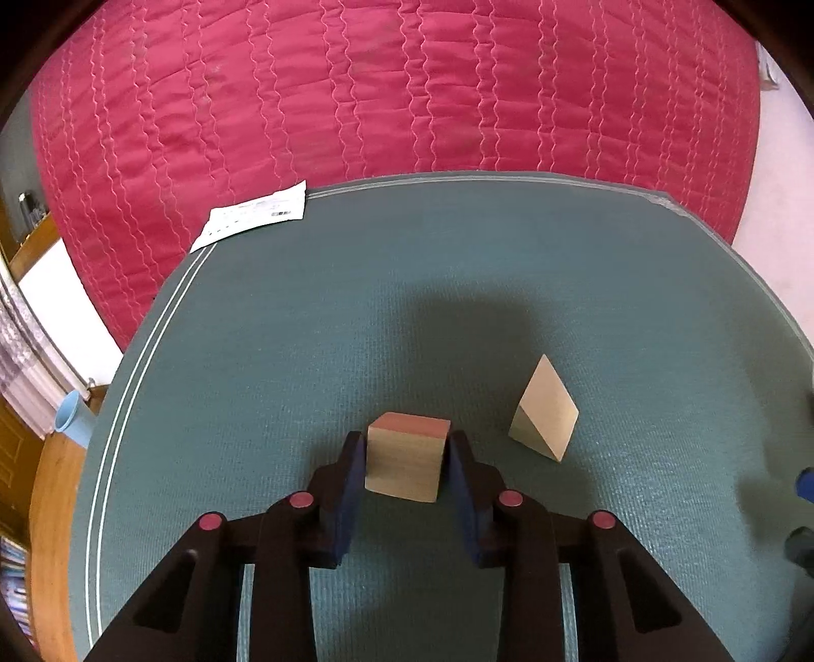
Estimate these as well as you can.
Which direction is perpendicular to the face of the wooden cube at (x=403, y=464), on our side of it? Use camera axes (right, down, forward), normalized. [-0.24, 0.07, -0.97]
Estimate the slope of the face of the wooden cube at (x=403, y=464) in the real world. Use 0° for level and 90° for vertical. 49 deg
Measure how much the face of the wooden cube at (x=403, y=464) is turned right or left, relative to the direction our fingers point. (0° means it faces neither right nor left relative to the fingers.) Left by 14 deg
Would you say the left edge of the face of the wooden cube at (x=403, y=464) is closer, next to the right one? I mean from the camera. Nope
